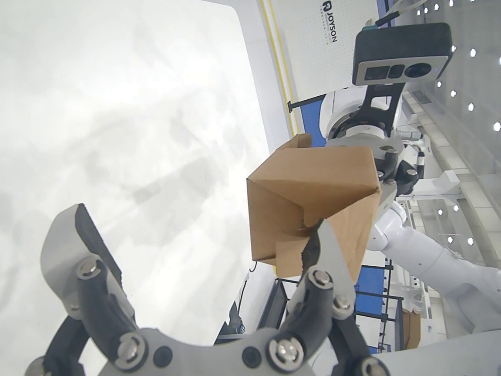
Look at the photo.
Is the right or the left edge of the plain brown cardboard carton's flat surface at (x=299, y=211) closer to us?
the right edge

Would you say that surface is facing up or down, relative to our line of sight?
down

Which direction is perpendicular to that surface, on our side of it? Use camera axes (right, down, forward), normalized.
[-0.36, 0.41, -0.84]

